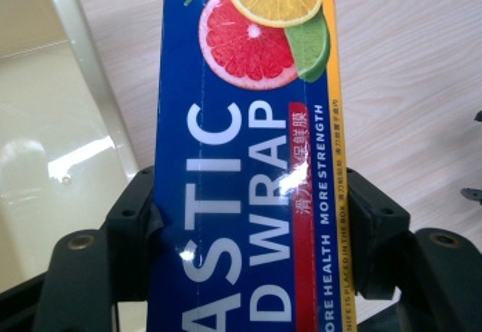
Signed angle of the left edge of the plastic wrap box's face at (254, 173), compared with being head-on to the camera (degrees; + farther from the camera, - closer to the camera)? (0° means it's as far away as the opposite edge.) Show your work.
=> Normal (right, down, forward): [0.08, -0.20, -0.98]
Result: -7
